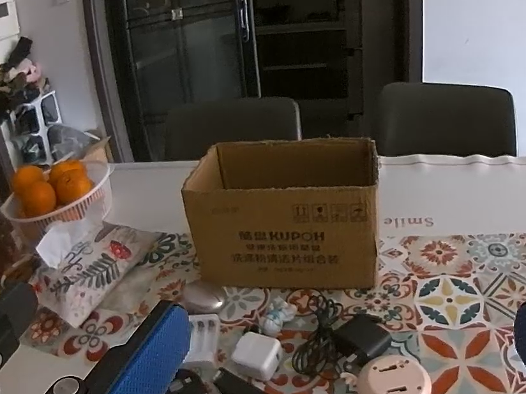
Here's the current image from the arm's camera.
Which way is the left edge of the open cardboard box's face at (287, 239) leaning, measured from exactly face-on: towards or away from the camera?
away from the camera
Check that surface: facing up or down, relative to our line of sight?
down
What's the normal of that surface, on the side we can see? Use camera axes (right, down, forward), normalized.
x=-0.22, y=0.51, z=-0.83
